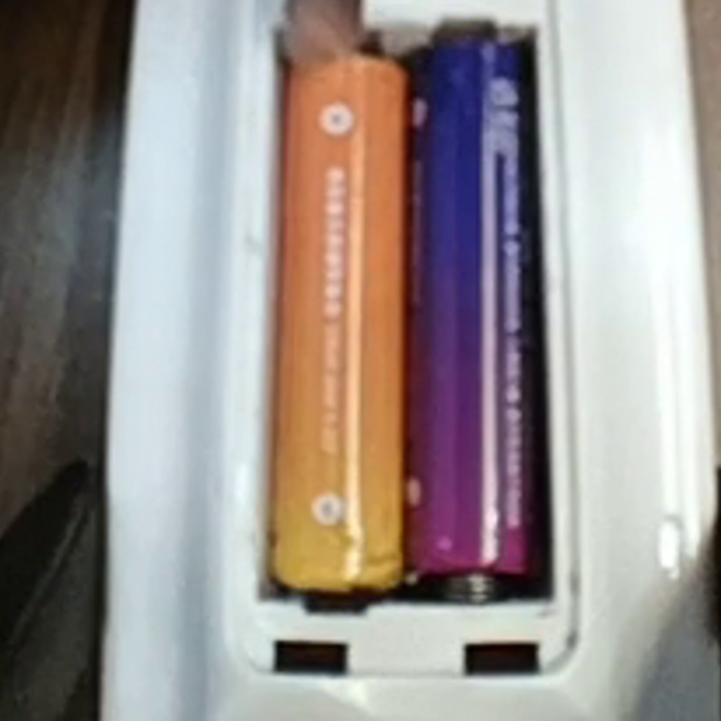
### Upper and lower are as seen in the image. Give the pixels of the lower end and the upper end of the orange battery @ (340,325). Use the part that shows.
(332,594) and (350,56)

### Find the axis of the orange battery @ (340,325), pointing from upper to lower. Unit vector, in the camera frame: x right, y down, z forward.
(-0.03, 1.00, -0.05)

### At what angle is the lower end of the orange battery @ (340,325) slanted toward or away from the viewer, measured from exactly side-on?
5 deg toward

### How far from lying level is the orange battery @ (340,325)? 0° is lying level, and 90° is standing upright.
5 deg

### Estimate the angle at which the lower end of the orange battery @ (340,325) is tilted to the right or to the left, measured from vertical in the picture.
2 deg left

